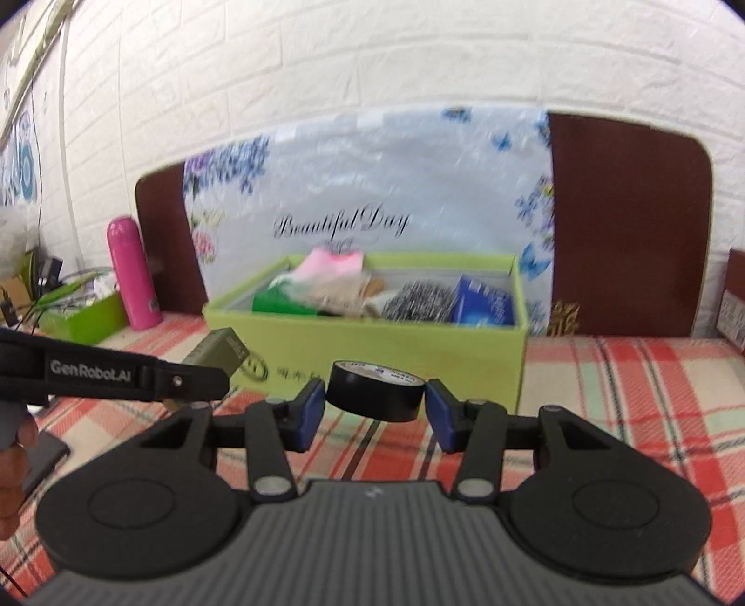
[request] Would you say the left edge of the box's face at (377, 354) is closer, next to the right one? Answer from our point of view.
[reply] No.
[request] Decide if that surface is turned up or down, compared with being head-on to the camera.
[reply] Down.
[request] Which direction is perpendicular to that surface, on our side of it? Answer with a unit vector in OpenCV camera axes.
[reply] (-0.33, 0.43, -0.84)
